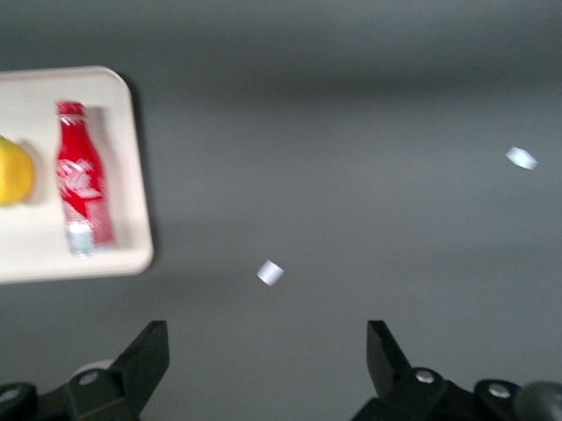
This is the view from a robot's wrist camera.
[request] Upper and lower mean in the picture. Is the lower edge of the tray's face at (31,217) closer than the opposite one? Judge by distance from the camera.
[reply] no
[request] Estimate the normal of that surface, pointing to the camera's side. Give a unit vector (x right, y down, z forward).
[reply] (0.01, 0.17, -0.99)
